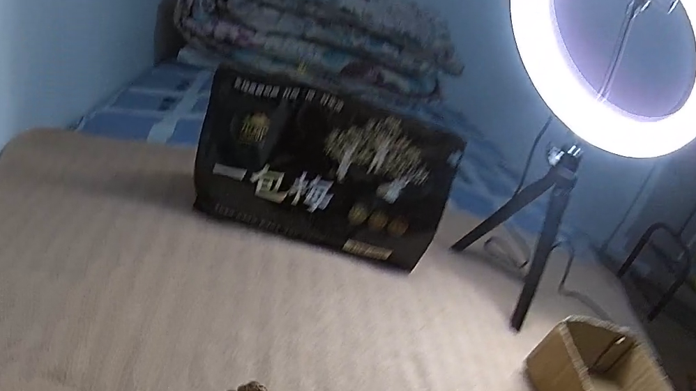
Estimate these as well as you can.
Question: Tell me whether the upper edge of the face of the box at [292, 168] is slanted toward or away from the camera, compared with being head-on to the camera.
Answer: toward

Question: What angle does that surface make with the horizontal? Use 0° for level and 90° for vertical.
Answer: 77°

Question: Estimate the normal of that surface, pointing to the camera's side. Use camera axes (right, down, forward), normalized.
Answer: [0.07, 0.24, -0.97]

